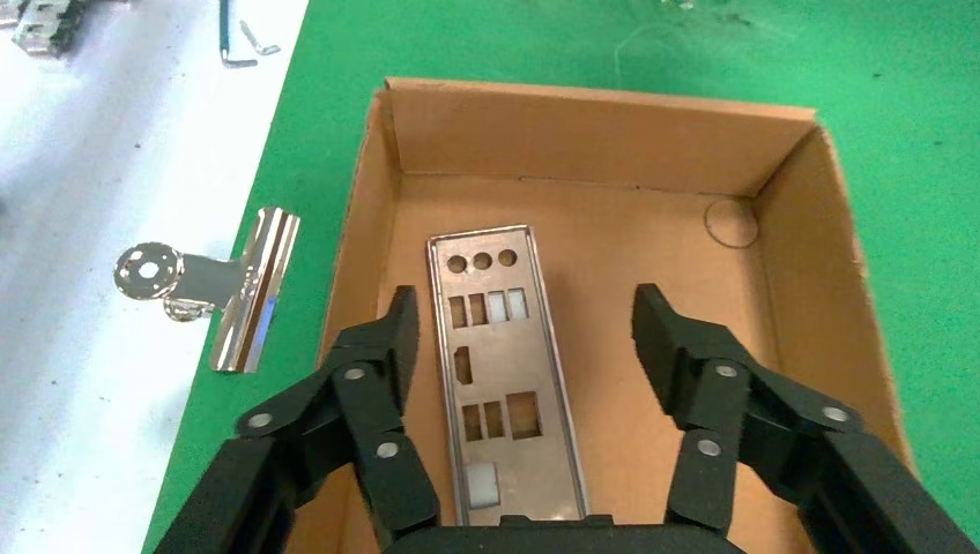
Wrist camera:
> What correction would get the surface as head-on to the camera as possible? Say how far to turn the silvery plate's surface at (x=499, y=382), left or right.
turn it left by 3 degrees
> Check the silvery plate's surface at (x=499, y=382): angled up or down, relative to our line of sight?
up
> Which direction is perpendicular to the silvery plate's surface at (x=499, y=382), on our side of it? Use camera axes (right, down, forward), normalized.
x=0.03, y=-0.38, z=-0.93
